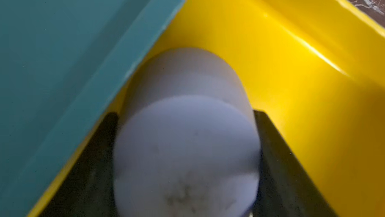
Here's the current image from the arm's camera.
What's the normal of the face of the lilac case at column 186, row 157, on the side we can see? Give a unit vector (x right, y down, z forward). x=0.07, y=0.44, z=-0.90
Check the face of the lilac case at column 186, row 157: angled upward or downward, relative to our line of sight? Downward
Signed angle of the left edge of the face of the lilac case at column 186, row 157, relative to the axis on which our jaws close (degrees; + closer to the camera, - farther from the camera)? 2
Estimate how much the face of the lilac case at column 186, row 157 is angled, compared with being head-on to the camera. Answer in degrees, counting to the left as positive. -3
